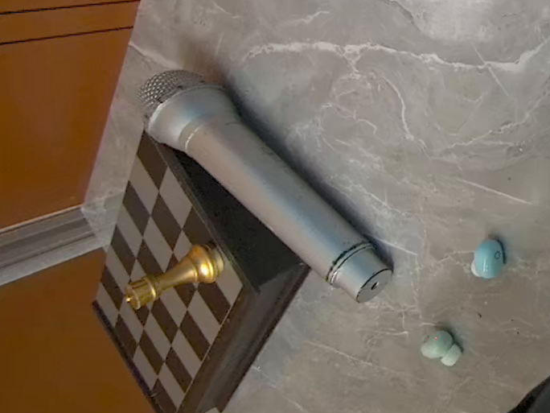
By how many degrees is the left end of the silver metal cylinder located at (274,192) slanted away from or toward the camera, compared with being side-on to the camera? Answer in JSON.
{"direction": "away", "degrees": 36}
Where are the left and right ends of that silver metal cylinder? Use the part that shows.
(148,79) and (381,288)
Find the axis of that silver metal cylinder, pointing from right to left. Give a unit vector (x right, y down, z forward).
(-0.56, -0.61, 0.55)
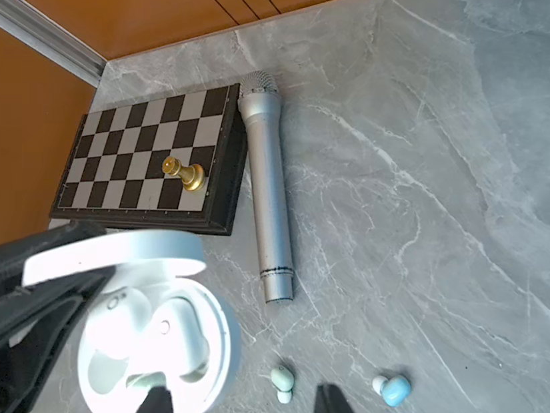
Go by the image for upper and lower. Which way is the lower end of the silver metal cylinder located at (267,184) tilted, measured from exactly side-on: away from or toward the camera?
Toward.
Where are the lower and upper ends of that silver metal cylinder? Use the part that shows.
(280,300) and (255,72)
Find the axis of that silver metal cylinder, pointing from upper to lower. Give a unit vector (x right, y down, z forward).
(0.11, 0.93, -0.35)
